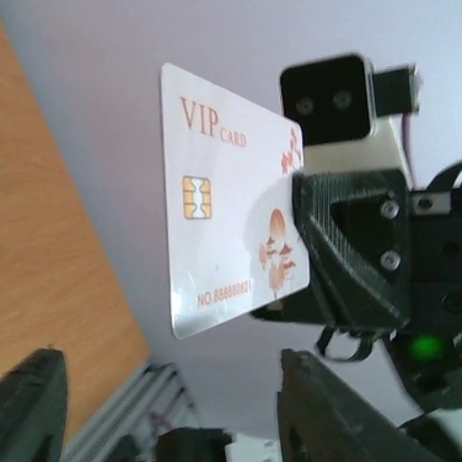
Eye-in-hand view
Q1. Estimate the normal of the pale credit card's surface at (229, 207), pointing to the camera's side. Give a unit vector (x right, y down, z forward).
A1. (0.90, -0.04, -0.44)

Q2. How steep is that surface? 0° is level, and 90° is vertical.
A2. 26 degrees.

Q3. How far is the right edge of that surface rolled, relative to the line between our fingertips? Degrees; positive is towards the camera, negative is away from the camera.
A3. -57

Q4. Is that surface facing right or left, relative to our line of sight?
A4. Right.

